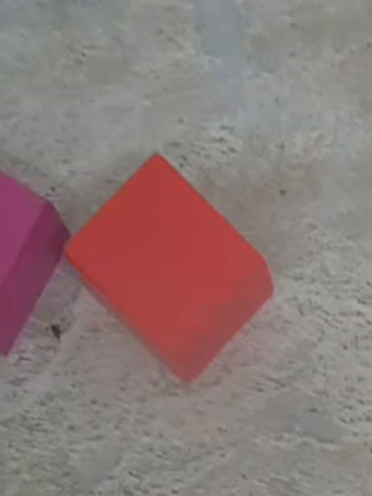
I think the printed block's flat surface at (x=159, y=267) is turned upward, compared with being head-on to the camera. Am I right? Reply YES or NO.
YES
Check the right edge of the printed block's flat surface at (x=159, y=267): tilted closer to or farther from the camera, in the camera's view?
closer to the camera
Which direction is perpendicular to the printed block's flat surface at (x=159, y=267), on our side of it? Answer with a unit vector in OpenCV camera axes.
x=-0.17, y=-0.43, z=-0.89
